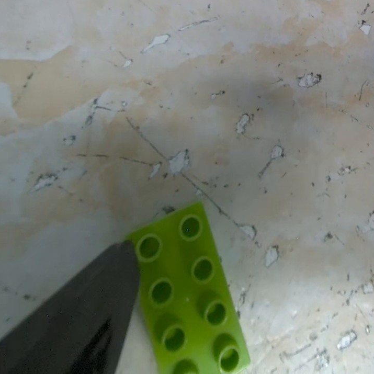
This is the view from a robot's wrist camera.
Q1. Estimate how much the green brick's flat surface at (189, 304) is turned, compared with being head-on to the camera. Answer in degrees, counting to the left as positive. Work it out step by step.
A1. Normal (right, down, forward): (0.07, -0.01, -1.00)
Result: -6

